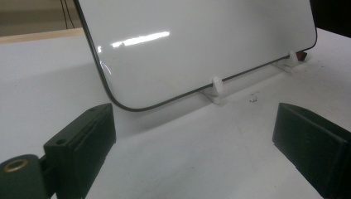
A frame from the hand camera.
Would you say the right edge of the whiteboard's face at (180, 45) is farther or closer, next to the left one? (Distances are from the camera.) Farther
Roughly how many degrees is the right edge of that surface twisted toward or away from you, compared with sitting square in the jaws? Away by 26 degrees
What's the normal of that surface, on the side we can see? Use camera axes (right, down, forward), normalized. (0.44, -0.02, -0.90)
